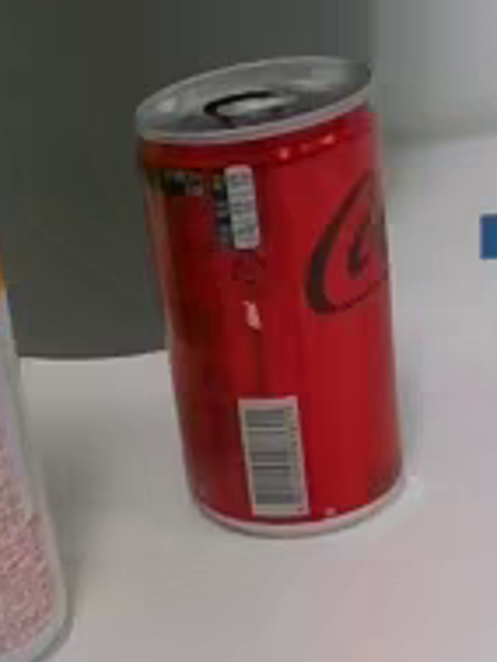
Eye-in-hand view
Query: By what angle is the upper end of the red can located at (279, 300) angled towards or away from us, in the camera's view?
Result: Towards by 24 degrees.
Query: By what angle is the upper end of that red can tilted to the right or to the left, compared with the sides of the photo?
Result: Left by 7 degrees.
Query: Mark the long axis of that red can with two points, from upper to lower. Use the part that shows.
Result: (251, 64) and (304, 531)
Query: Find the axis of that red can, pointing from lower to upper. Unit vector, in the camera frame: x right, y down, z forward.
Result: x=-0.12, y=-0.91, z=-0.41
